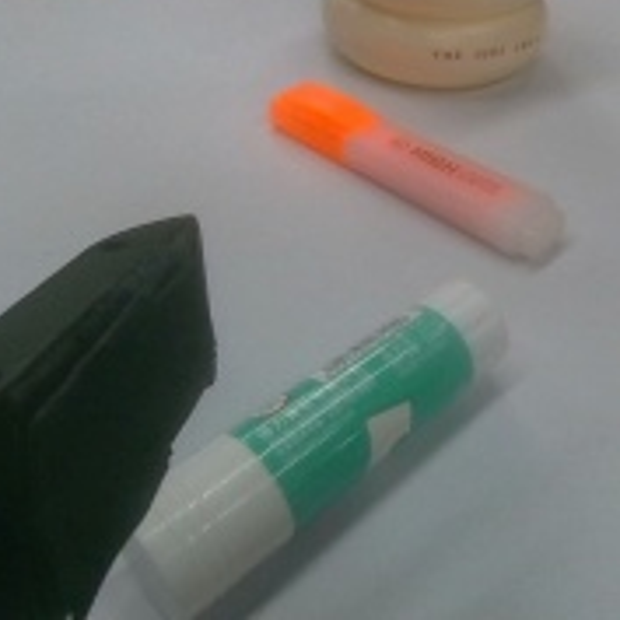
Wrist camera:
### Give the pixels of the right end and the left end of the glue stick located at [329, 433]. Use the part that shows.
[493, 307] and [136, 581]

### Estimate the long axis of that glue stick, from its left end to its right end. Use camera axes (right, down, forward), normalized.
(0.77, -0.48, 0.42)

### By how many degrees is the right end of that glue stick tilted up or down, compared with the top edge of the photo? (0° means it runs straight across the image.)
37 deg up

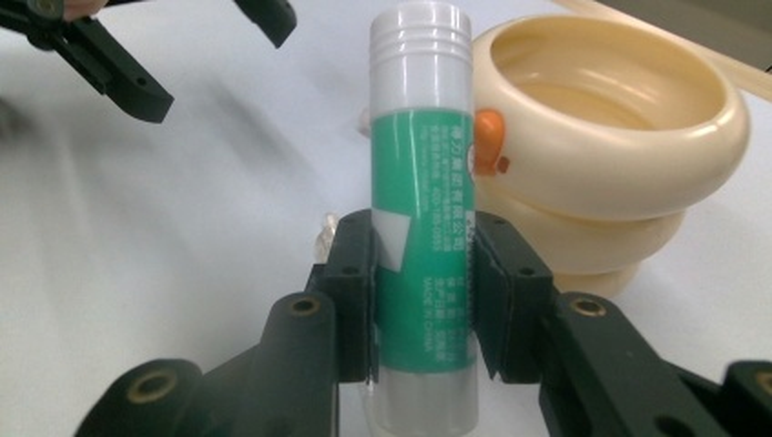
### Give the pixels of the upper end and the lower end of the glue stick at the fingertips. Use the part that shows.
[412, 2] and [427, 436]

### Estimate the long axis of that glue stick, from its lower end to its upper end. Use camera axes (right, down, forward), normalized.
(-0.03, -1.00, 0.04)

